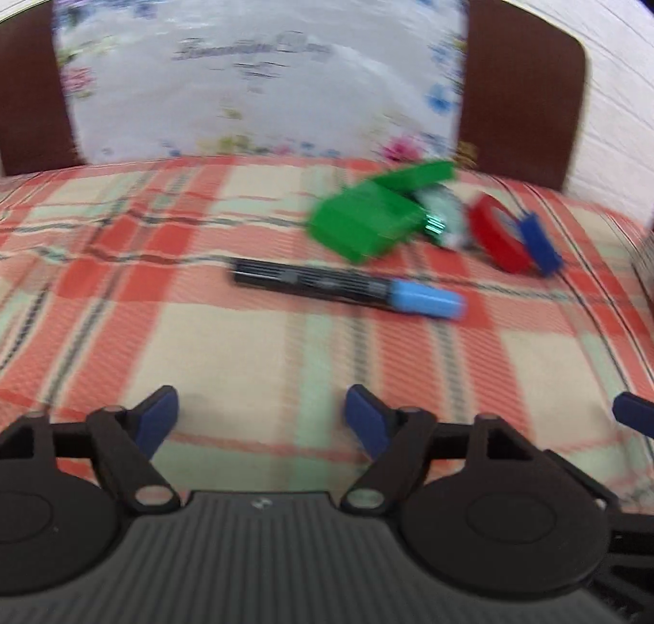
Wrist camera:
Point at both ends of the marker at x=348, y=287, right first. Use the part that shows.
x=465, y=307 and x=231, y=269
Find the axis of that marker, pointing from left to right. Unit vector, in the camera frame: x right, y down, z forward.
[0.98, 0.16, -0.07]
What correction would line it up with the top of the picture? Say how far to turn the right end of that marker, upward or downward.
Turn it 9 degrees up.
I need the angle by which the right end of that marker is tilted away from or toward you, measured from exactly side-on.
1 degree toward.
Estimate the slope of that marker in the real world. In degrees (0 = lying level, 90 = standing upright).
3 degrees.
